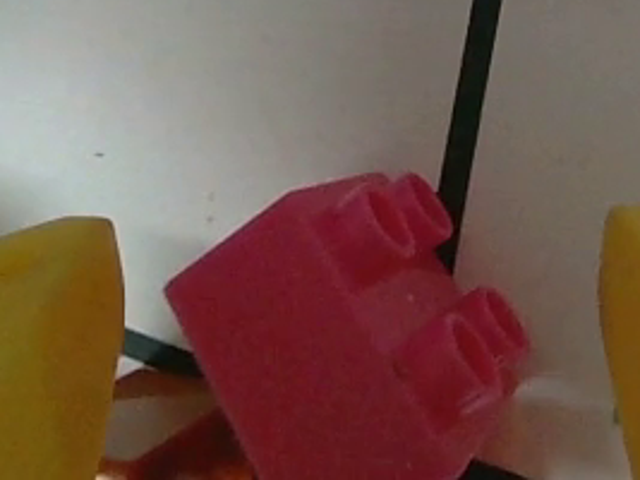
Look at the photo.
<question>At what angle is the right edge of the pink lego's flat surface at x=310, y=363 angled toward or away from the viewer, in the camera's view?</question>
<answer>Toward the viewer by 24°.</answer>
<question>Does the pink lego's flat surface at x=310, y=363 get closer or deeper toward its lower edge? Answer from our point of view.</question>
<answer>Deeper.</answer>
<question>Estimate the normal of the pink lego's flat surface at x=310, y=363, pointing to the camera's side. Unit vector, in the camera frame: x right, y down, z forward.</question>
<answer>[-0.38, 0.15, -0.91]</answer>
